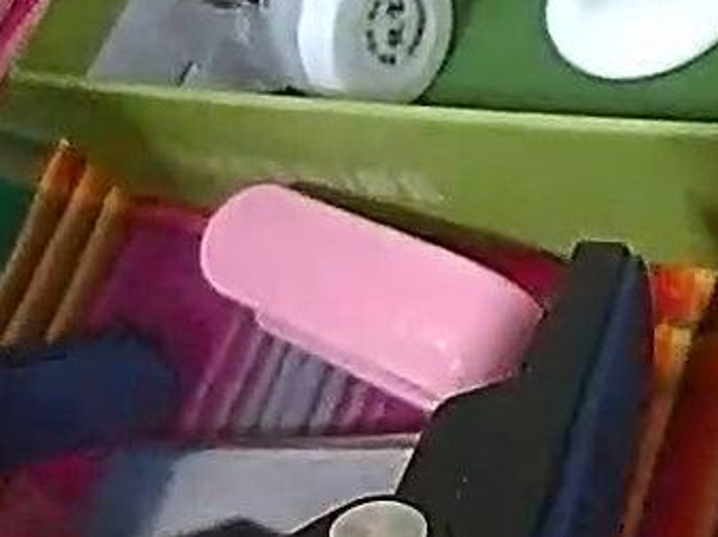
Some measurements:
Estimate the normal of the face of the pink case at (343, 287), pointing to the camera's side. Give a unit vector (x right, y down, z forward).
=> (-0.41, -0.34, -0.85)
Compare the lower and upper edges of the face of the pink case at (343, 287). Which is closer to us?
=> Lower.
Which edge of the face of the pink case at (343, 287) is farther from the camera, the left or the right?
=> Left.
